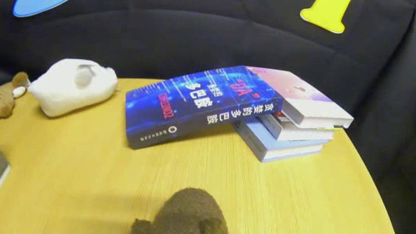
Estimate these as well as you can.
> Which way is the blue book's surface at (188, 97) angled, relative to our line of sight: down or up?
Up
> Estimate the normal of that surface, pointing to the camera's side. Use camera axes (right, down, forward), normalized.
x=-0.12, y=-0.79, z=-0.61
